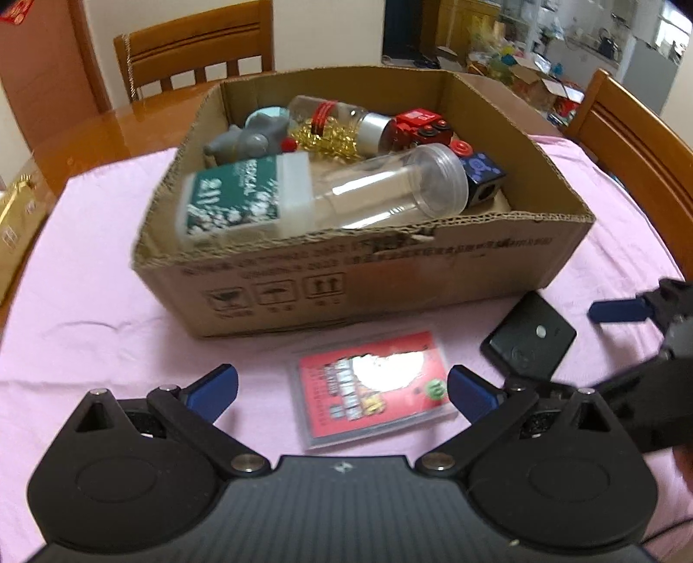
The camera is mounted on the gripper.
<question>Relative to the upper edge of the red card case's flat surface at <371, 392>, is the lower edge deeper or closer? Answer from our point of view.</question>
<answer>closer</answer>
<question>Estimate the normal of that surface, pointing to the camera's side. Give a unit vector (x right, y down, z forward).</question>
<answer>[0.04, -0.55, -0.83]</answer>
